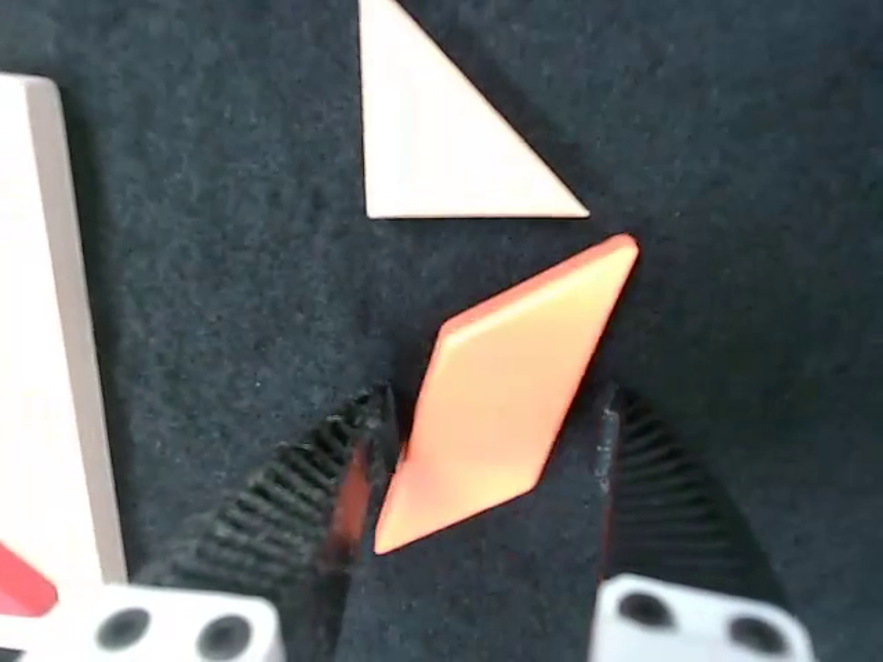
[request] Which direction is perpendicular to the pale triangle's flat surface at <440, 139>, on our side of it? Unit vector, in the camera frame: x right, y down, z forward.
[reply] (-0.04, 0.40, -0.91)
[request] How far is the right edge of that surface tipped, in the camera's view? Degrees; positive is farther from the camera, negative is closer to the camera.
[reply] -3
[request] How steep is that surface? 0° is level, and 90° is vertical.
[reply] 2°
